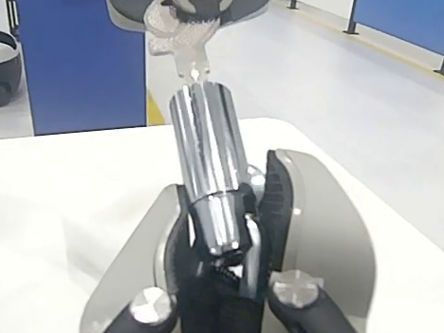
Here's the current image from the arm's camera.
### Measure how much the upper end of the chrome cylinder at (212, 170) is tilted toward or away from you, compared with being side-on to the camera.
away by 24 degrees

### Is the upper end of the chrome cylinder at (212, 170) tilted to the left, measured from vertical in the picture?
yep

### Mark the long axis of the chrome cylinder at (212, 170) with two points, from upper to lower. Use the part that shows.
(196, 82) and (228, 257)

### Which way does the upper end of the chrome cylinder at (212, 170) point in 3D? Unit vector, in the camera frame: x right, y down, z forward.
x=-0.17, y=-0.90, z=0.39

